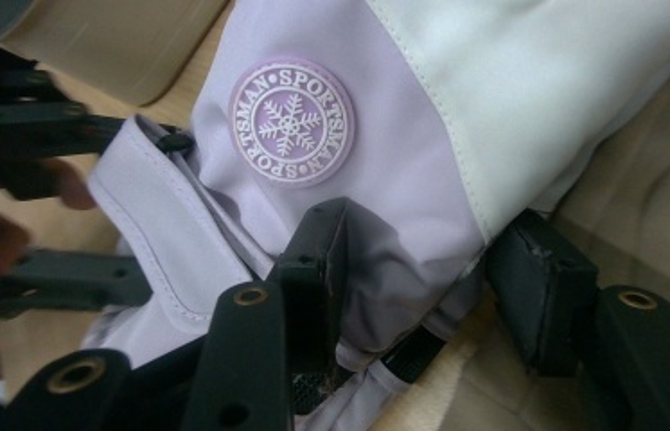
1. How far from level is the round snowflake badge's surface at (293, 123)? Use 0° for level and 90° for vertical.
35°.
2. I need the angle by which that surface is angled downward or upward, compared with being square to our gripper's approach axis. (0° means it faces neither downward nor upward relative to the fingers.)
Up by 7°.
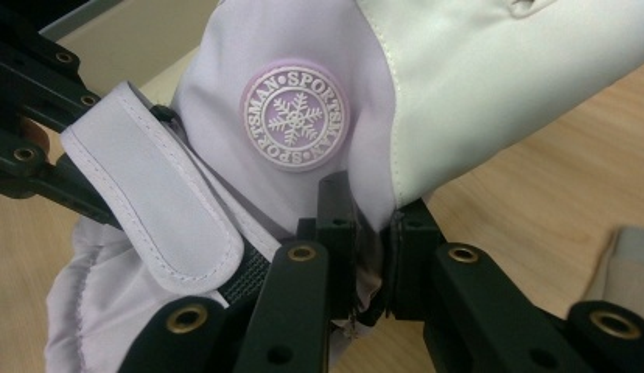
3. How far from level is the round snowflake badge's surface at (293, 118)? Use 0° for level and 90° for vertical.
50°.
